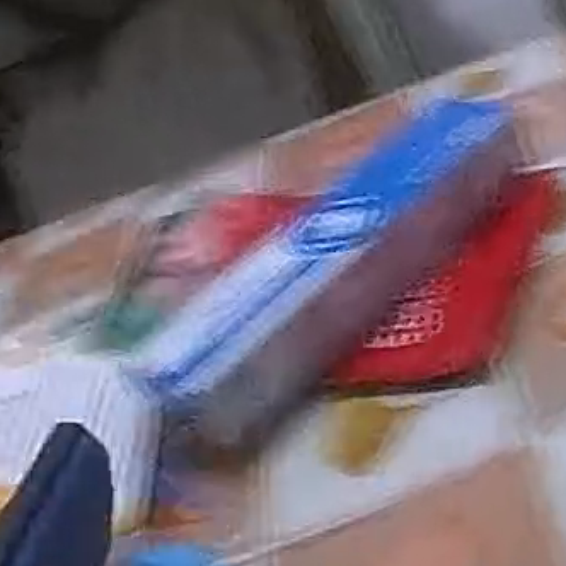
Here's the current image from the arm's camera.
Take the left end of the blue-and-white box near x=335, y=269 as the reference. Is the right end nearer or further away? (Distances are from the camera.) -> Further away.
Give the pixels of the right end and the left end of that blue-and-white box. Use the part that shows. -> x=506, y=102 and x=163, y=434
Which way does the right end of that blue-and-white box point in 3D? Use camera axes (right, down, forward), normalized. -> (0.67, -0.63, 0.39)
